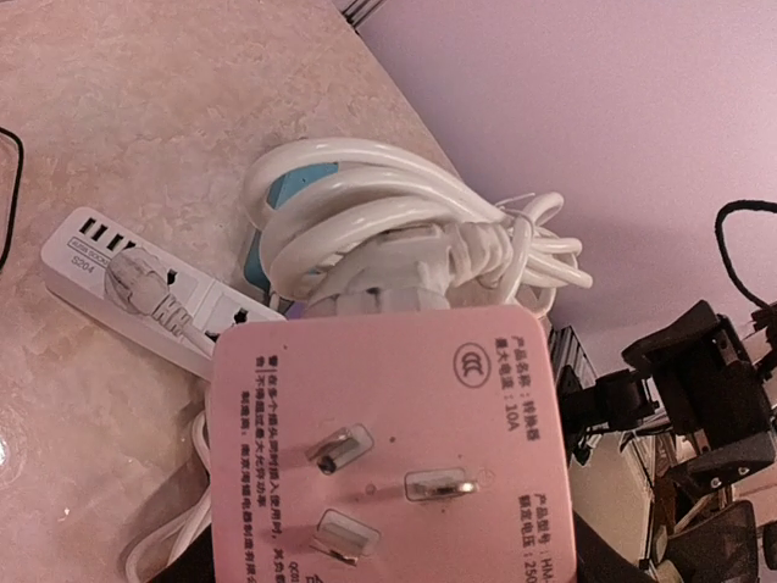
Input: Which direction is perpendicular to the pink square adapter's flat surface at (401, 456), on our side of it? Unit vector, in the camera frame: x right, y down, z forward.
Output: (-0.01, -0.39, -0.92)
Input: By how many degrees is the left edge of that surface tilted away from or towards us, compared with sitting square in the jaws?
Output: 0°
